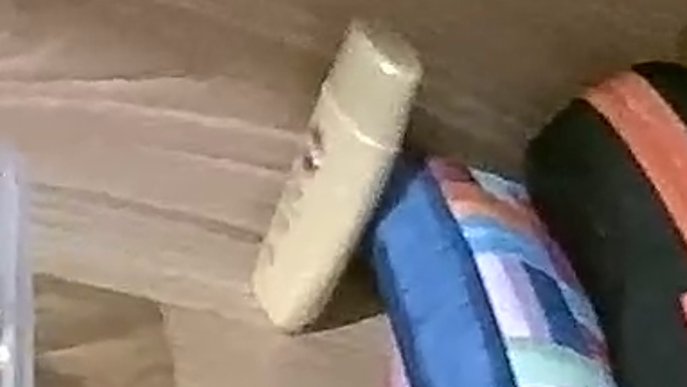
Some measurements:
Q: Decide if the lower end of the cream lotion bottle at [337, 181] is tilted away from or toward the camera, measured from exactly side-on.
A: Away from the camera
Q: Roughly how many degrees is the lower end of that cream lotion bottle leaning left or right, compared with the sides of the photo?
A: Left by 21°
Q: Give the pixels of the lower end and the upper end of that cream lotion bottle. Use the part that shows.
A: [275, 328] and [389, 31]
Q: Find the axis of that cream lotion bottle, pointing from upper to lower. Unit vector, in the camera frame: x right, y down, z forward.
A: x=-0.37, y=0.82, z=0.43
